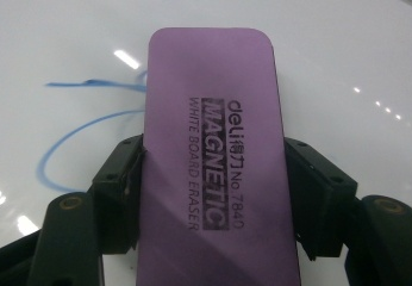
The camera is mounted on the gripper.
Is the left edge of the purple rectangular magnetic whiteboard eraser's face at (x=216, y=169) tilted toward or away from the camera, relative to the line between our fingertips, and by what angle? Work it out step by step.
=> Normal (right, down, forward): x=0.11, y=-0.25, z=-0.96
Line between the fingertips: x=1.00, y=0.01, z=0.09
Result: Toward by 1 degree
